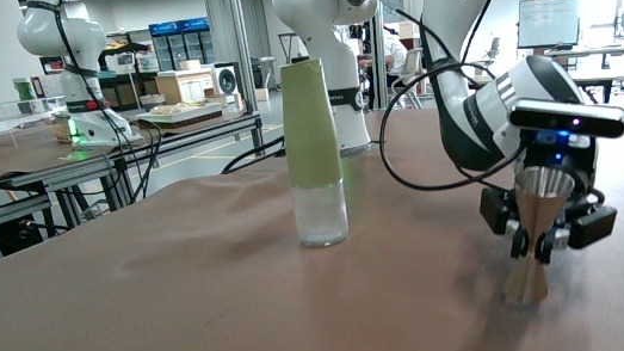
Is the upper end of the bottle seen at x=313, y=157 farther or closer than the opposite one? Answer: closer
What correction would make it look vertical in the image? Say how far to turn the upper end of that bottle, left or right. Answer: turn it right by 6 degrees
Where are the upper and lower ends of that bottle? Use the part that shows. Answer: x=303, y=60 and x=322, y=246
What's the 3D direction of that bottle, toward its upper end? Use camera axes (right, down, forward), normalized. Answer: x=-0.10, y=-0.97, z=-0.21
